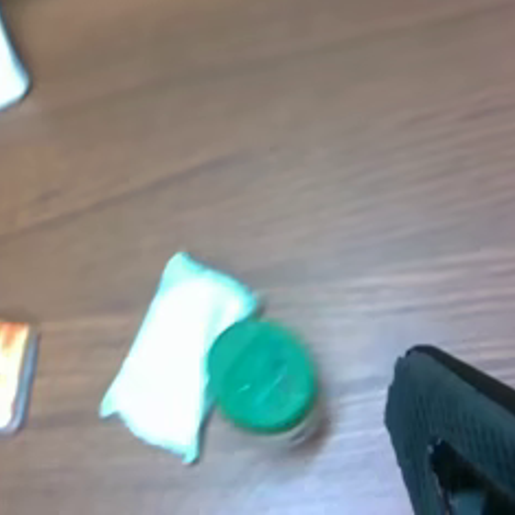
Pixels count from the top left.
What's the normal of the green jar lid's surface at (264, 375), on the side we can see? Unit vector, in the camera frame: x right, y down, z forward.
(-0.14, -0.33, -0.93)
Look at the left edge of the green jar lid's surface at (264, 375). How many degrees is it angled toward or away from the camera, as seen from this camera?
8° away from the camera
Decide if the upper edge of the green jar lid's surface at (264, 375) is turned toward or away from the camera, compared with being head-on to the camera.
away from the camera
